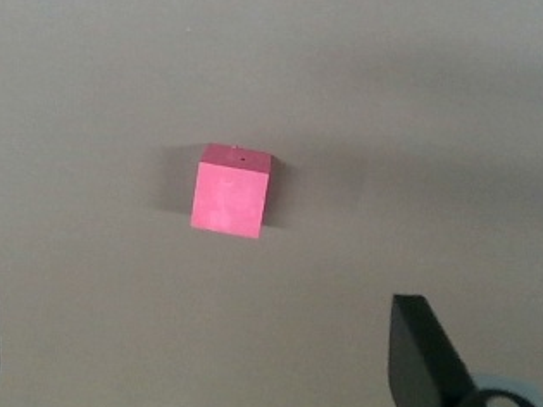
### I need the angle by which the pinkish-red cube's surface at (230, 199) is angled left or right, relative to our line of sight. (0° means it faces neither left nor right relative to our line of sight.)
left by 5 degrees

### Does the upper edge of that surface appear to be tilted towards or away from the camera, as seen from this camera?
towards the camera

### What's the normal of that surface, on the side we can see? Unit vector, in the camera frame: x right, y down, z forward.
x=-0.03, y=0.33, z=-0.95

